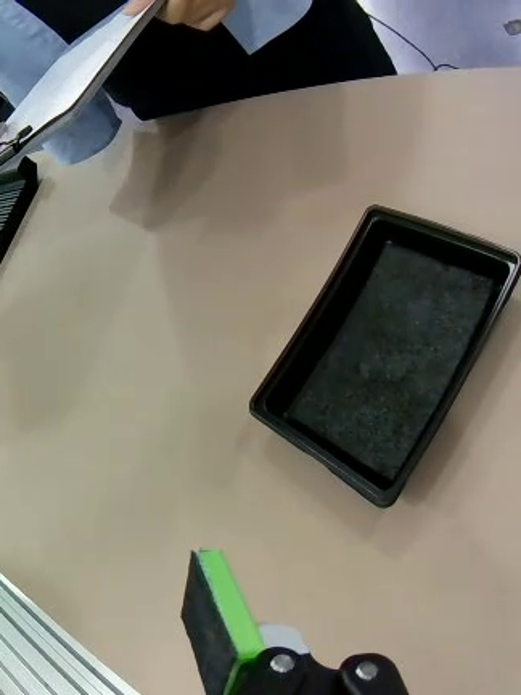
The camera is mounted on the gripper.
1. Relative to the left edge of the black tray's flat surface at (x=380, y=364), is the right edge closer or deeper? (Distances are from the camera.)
closer
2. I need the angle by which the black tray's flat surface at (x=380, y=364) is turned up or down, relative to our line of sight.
27° up
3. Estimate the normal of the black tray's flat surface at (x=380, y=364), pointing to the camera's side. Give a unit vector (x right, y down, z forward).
(-0.49, -0.44, -0.75)
